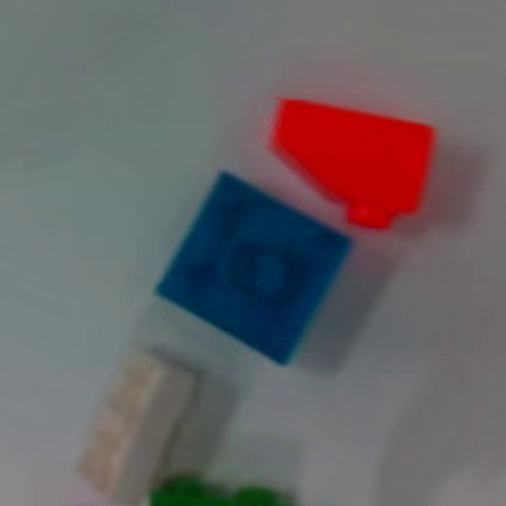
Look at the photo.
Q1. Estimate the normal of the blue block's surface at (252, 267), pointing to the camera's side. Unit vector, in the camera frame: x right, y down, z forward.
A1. [0.09, -0.02, -1.00]

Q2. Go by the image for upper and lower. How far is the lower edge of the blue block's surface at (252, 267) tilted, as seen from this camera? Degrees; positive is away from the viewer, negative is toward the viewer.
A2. 0

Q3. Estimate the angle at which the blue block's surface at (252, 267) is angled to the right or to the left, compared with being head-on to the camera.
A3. right by 5 degrees

